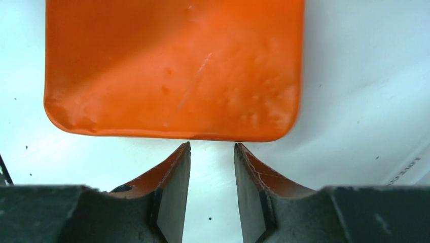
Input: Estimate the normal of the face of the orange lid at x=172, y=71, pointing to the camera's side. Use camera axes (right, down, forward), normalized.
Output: x=-0.07, y=-0.01, z=-1.00
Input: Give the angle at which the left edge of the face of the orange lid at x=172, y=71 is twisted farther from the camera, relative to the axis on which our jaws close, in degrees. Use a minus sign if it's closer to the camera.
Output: 4
